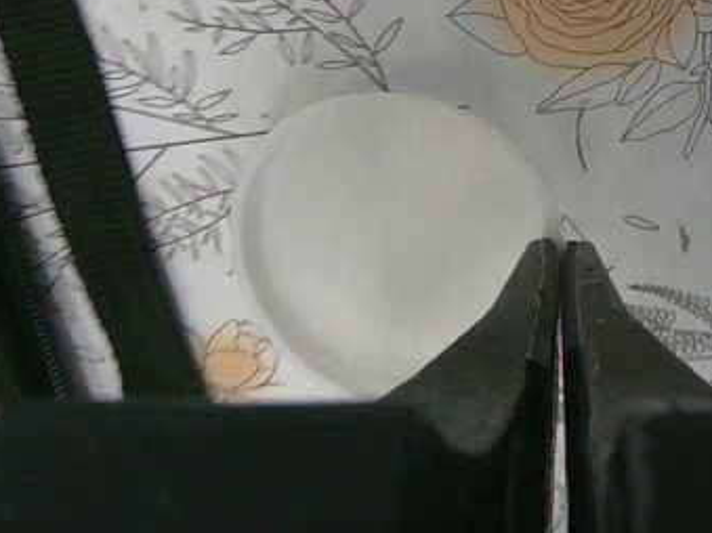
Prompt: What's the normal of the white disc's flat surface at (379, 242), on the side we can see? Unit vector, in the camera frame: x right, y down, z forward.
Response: [-0.28, 0.31, -0.91]

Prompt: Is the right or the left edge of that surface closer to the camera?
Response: Right.

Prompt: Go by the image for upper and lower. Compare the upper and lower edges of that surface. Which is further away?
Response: Lower.

